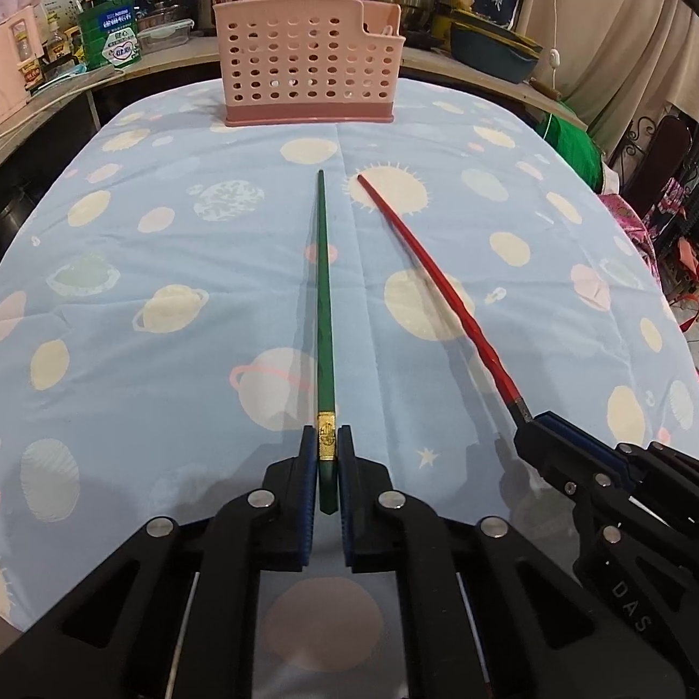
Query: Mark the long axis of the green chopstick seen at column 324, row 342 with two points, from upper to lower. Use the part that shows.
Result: column 320, row 170 and column 329, row 514
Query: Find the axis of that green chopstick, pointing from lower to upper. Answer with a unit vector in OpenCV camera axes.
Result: x=-0.06, y=-0.83, z=0.56
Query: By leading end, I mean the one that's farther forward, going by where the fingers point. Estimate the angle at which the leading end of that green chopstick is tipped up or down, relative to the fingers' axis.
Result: 40° up.
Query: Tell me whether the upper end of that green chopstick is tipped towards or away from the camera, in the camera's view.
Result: Away.
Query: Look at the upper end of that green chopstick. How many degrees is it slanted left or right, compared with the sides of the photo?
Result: 1° left.
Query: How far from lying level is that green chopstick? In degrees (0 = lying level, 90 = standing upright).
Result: 6°.
